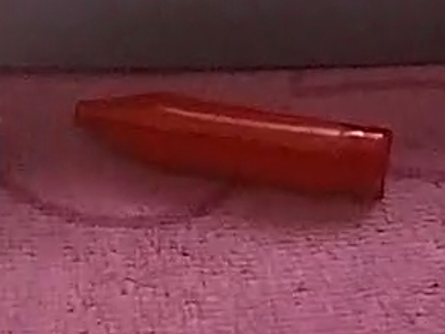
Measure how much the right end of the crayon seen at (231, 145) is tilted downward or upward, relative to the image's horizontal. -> 11 deg downward
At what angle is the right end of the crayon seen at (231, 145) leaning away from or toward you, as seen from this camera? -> 5 deg toward me
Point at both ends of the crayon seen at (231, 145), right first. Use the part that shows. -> (389, 172) and (74, 112)
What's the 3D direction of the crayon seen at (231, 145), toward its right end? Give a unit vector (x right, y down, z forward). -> [0.98, 0.19, -0.09]
